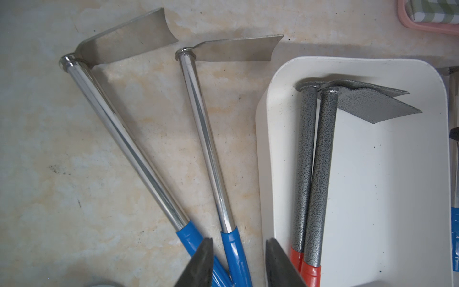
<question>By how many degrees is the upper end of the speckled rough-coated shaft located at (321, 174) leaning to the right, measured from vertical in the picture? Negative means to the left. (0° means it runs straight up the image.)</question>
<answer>6</answer>
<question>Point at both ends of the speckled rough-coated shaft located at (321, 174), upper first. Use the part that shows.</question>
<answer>(330, 88) and (311, 266)</answer>
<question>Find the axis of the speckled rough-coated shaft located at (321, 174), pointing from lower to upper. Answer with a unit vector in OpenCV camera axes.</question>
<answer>[0.14, -0.99, 0.07]</answer>
